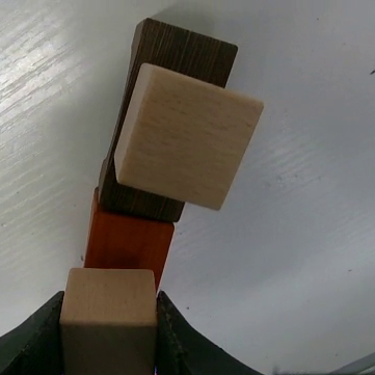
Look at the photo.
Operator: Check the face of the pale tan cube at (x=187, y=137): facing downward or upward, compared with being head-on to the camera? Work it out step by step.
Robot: Normal (right, down, forward): x=0.17, y=0.31, z=-0.93
Result: downward
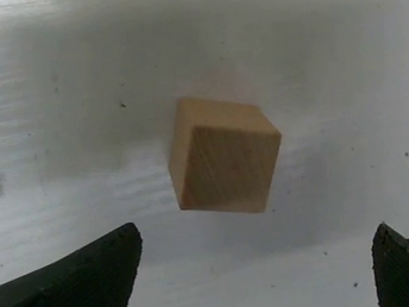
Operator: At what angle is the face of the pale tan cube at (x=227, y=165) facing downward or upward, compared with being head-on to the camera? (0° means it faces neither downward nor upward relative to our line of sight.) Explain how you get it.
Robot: Normal (right, down, forward): x=0.18, y=0.39, z=-0.90
Result: 25° downward
